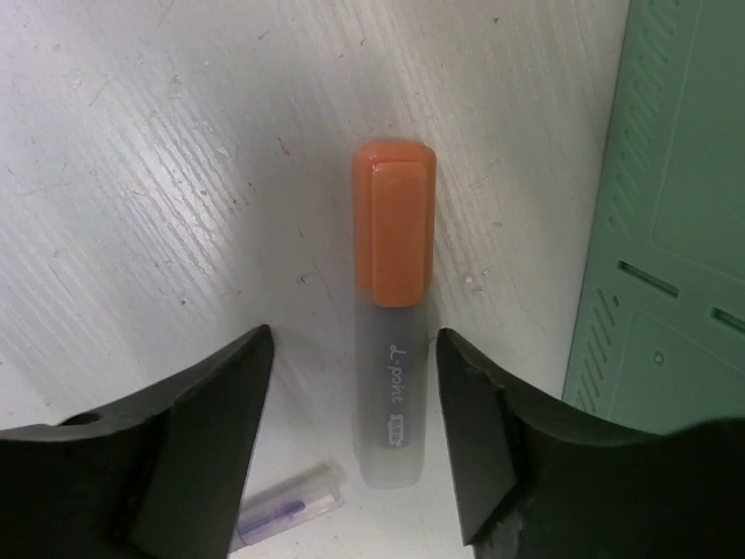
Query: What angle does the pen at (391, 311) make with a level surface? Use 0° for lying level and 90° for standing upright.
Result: 5 degrees
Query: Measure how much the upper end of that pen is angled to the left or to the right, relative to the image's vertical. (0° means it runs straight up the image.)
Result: 0 degrees
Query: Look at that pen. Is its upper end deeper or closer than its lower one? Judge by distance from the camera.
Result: closer
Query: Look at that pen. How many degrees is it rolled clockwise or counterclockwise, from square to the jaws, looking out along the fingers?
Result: 1 degree CCW
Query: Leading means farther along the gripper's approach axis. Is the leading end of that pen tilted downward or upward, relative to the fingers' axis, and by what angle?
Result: 66 degrees up
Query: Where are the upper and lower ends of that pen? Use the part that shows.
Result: (392, 141) and (390, 487)
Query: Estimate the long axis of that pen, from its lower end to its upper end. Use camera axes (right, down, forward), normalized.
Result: (-0.02, -0.90, -0.44)
